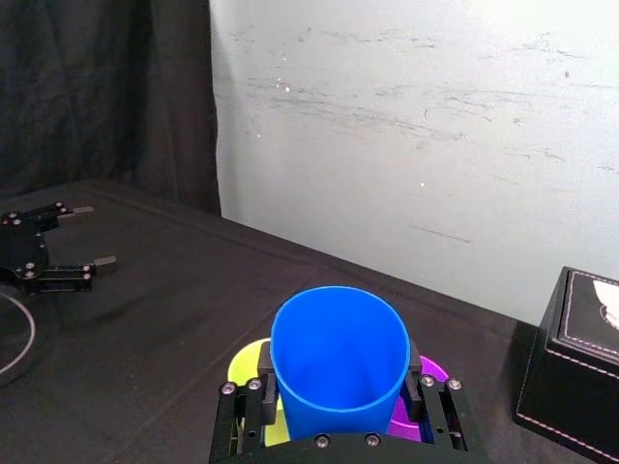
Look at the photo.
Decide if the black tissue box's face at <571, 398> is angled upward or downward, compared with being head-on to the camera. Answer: Down
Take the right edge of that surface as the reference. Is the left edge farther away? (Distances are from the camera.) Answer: Yes
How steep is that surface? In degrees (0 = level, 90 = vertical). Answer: 89°
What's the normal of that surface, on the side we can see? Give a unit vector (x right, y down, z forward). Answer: [-0.57, 0.38, -0.73]
